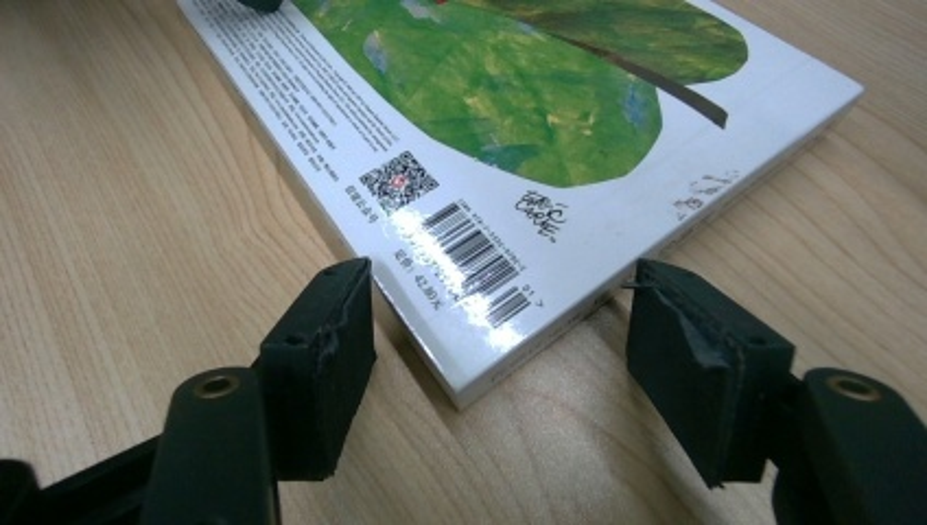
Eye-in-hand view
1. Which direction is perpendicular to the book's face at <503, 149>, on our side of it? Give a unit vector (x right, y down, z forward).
x=-0.04, y=-0.50, z=-0.86
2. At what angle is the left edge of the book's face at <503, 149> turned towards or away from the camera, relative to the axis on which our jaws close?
Away by 3°.
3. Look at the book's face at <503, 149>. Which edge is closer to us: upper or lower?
Lower.
